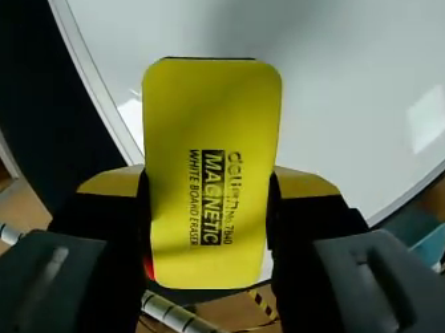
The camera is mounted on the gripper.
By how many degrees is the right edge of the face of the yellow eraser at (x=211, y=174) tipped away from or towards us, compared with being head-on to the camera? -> 1 degree away from us.
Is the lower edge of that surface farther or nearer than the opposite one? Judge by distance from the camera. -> Farther.
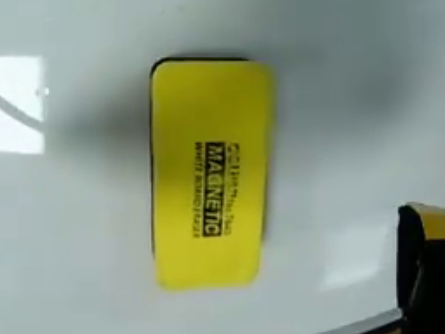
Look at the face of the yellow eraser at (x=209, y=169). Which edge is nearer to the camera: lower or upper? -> The upper edge.
